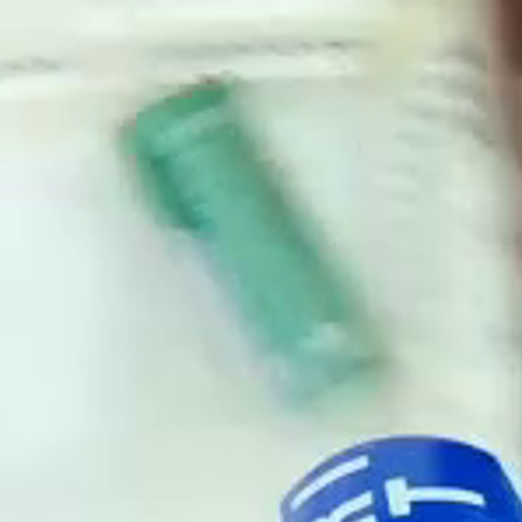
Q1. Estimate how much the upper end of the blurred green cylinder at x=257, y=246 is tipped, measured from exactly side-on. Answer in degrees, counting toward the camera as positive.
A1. -7

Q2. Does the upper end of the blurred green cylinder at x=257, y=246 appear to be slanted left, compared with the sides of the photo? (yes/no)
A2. yes

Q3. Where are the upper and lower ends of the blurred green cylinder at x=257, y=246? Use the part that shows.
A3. x=157, y=98 and x=356, y=395

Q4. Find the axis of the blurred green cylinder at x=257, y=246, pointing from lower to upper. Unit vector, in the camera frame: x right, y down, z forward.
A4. (-0.55, -0.83, 0.11)

